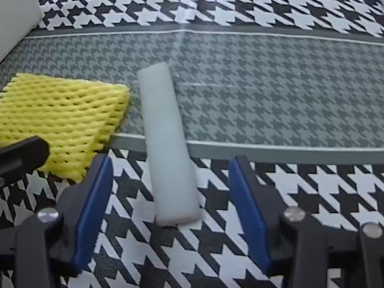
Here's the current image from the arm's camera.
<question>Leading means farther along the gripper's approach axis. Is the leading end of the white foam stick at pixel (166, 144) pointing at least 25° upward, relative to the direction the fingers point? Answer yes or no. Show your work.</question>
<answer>Ends: upper (153, 64); lower (181, 223)
Axis, lower to upper (right, down, forward): (-0.20, -0.87, 0.45)
Fingers: (-0.08, -0.44, 0.90)
Result: Yes</answer>
